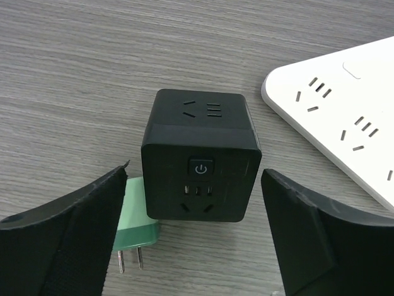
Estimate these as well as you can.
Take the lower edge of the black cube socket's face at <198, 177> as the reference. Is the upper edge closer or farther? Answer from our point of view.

Closer

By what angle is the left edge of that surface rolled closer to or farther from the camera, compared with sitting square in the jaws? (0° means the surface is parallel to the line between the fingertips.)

0 deg

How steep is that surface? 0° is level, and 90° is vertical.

42 deg

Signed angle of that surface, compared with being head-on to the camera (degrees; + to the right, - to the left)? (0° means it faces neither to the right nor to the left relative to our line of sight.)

0

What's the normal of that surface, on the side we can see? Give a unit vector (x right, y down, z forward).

(0.00, 0.52, -0.86)

